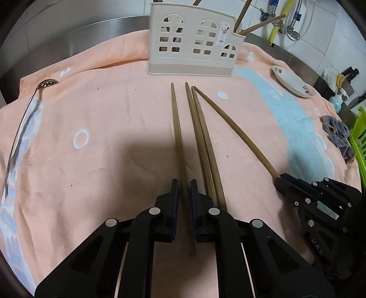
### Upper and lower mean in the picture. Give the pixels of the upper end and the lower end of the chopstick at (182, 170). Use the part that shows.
(172, 82) and (193, 256)

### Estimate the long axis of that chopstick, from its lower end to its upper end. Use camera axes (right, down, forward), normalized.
(-0.11, -0.83, 0.54)

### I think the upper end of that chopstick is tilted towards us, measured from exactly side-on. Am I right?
No.

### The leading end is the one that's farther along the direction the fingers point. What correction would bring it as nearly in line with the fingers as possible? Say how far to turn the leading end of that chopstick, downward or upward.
Turn it downward by 41°.

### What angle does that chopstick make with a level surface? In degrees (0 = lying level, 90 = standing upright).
0°.

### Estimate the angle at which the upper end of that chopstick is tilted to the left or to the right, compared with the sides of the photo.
To the left by 7°.

